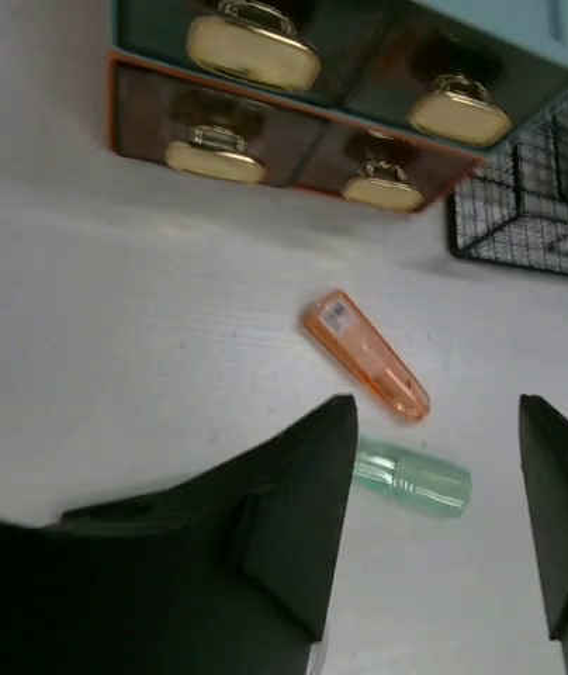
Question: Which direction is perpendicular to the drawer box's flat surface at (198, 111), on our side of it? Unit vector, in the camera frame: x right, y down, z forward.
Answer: x=-0.03, y=0.97, z=-0.23

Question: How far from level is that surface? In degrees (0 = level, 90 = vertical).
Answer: 90 deg

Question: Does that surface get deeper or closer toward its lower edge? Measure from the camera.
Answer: deeper

